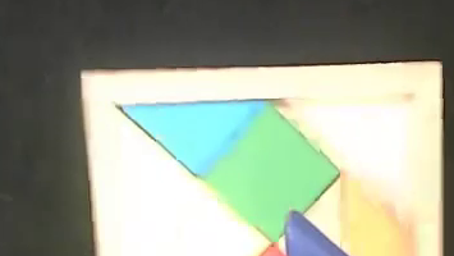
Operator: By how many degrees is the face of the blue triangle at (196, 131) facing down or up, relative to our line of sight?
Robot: Up by 1 degree.
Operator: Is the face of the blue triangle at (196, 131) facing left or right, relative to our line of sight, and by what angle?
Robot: Left by 9 degrees.
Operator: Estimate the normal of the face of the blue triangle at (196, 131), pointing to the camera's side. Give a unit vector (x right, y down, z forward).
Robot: (-0.10, -0.03, -0.99)
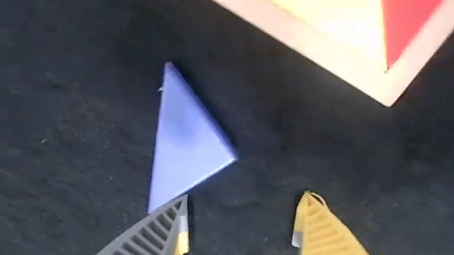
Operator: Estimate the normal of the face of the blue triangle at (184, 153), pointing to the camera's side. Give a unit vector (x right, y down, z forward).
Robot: (0.01, 0.31, -0.95)
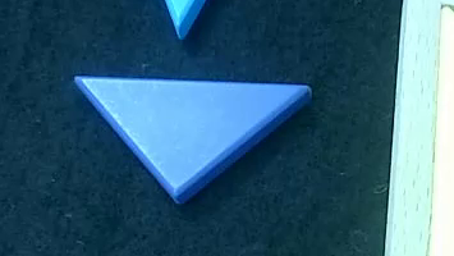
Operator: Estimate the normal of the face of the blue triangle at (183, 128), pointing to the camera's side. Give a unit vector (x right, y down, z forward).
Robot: (-0.10, -0.42, -0.90)
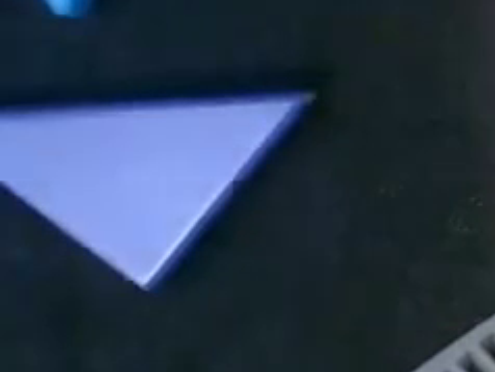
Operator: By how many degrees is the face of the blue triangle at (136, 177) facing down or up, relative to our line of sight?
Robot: Down by 17 degrees.
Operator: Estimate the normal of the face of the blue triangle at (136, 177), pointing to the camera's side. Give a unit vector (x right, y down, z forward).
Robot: (-0.34, 0.27, -0.90)
